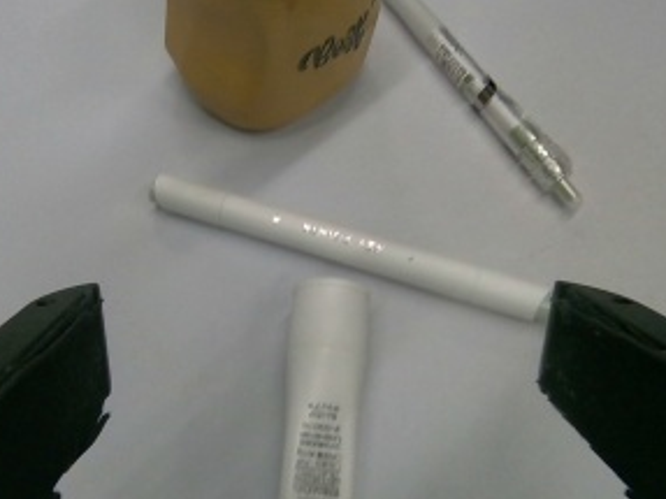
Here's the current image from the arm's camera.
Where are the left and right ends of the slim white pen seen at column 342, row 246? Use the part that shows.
column 152, row 188 and column 550, row 310
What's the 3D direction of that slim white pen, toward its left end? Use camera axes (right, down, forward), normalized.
(-0.95, -0.30, 0.03)
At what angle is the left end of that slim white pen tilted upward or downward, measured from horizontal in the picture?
up by 17°
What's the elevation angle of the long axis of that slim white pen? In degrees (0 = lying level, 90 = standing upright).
0°
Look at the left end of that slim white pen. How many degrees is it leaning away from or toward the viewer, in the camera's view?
away by 1°
